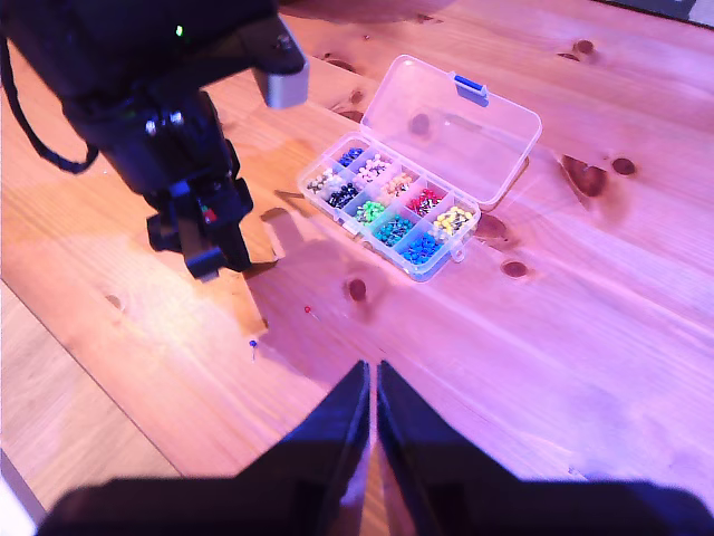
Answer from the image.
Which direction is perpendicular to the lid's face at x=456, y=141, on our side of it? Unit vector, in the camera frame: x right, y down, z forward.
[-0.19, -0.52, -0.83]

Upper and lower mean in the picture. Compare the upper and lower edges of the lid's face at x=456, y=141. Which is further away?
Upper

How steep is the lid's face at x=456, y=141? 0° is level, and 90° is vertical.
0 deg

